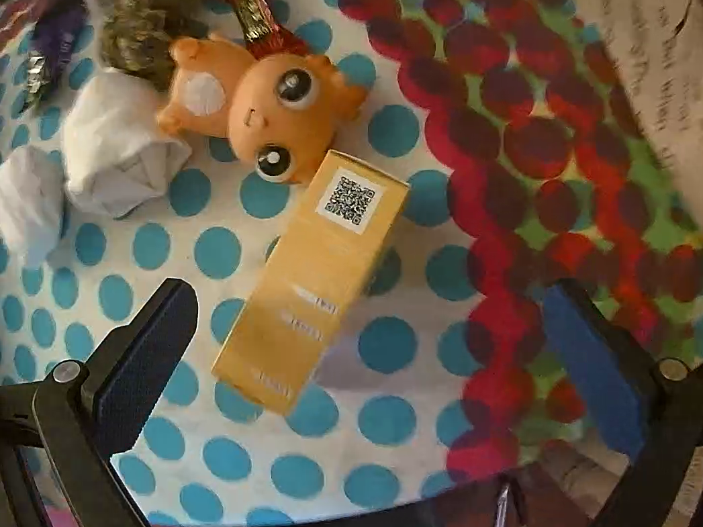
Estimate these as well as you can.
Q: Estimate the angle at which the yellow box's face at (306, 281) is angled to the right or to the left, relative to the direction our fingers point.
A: 5 degrees to the left
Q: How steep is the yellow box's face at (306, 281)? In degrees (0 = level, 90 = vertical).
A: 2 degrees
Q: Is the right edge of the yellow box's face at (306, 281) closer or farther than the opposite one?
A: Closer
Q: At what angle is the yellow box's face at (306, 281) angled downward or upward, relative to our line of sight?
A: 0 degrees
